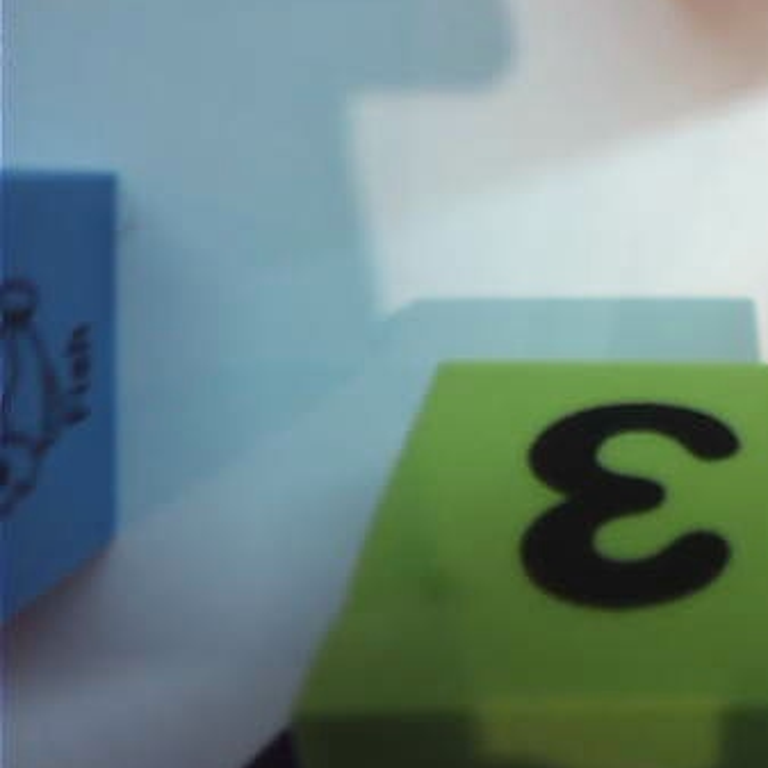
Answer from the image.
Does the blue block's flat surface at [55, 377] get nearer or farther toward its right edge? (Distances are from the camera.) Farther.
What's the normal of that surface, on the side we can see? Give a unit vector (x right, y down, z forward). [0.98, 0.04, -0.20]
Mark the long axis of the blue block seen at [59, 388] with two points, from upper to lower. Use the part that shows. [57, 171] and [63, 611]
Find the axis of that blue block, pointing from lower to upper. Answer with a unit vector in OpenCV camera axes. [0.00, -0.98, -0.21]
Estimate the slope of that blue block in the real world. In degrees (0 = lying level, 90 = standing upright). 0 degrees.
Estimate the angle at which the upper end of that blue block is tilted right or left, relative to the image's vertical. 1 degree left.
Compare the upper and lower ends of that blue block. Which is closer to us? Upper.
